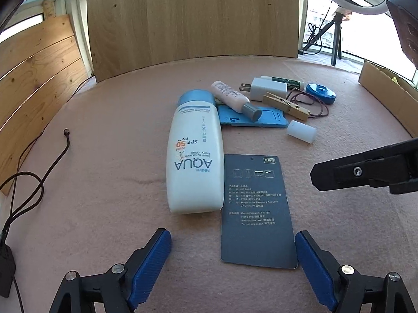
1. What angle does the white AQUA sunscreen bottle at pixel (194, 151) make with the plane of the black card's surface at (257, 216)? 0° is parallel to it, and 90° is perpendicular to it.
6 degrees
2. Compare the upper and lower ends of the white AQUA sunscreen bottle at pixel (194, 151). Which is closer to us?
the lower end
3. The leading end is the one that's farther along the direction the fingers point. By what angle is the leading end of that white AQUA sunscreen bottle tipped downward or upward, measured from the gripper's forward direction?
upward by 44 degrees
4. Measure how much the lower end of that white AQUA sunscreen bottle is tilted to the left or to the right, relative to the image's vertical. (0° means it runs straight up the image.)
to the left by 2 degrees
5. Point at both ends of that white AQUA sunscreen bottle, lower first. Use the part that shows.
(194, 213) and (197, 89)
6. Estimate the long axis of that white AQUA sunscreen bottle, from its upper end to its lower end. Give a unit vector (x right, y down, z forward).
(0.03, 0.79, -0.62)
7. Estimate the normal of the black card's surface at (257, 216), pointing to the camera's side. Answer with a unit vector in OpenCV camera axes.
(-0.09, -0.69, -0.71)
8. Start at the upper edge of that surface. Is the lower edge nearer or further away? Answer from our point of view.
nearer
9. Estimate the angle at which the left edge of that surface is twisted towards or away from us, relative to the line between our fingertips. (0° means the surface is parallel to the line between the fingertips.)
0 degrees
